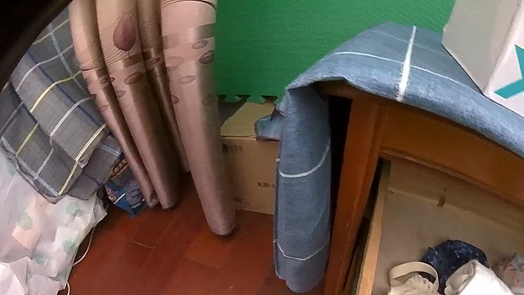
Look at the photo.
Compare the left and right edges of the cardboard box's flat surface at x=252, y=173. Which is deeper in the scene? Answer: The left edge
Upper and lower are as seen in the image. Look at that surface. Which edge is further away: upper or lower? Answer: The lower edge
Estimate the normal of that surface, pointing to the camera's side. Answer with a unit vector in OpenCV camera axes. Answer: [-0.39, 0.55, -0.74]
